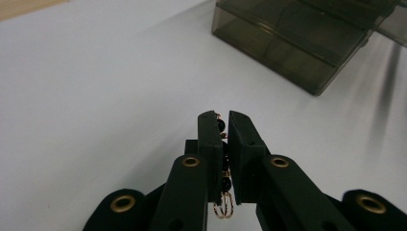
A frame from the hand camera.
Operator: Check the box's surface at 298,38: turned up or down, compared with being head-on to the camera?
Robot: Down
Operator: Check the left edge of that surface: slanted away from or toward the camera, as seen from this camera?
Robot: Away
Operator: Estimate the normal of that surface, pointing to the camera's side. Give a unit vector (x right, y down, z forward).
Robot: x=-0.62, y=0.57, z=-0.54
